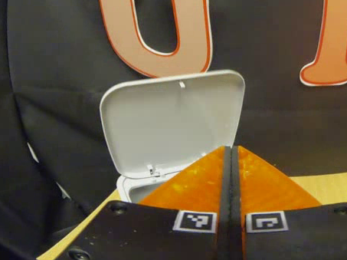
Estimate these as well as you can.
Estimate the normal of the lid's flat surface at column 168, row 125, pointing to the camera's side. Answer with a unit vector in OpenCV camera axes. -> [0.38, 0.60, -0.71]
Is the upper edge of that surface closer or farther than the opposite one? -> closer
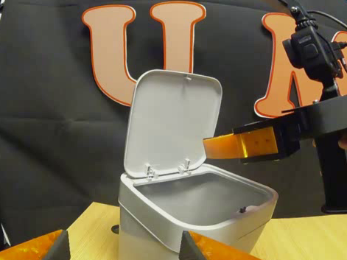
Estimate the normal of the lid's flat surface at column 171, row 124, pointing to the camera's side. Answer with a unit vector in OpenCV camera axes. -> [0.61, 0.28, -0.74]
